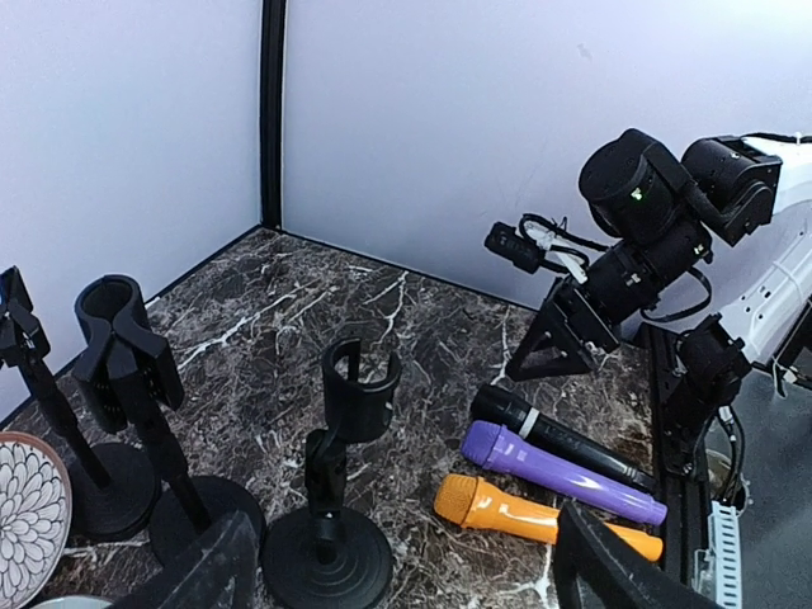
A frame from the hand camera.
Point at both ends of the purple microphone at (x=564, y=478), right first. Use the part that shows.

(x=664, y=517) and (x=466, y=435)

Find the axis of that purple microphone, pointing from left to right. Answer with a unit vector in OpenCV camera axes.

[0.89, 0.39, -0.22]

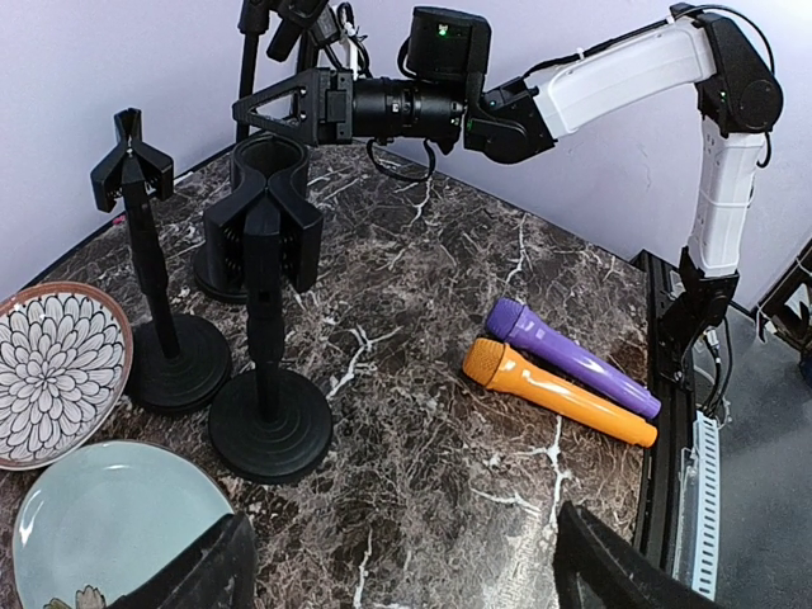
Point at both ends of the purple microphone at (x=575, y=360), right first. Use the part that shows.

(x=659, y=411) and (x=491, y=311)

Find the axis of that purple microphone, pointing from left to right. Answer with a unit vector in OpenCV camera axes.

[0.86, 0.49, -0.11]

